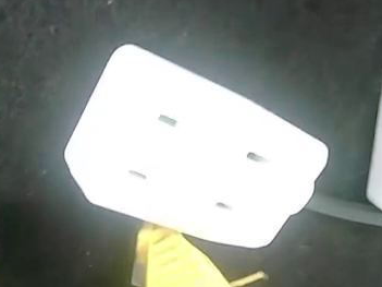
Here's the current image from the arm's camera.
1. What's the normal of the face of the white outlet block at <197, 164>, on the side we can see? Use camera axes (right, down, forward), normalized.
x=0.41, y=0.40, z=-0.82
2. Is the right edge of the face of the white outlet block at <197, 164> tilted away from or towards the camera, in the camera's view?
Away from the camera.
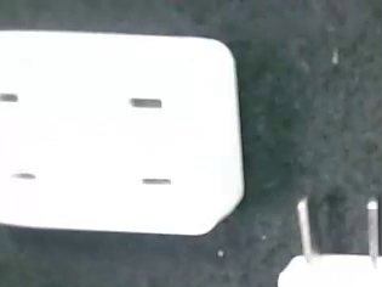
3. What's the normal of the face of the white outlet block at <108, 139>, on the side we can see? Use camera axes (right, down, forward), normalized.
x=-0.29, y=0.17, z=-0.94
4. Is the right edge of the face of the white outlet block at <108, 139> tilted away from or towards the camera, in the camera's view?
Towards the camera.
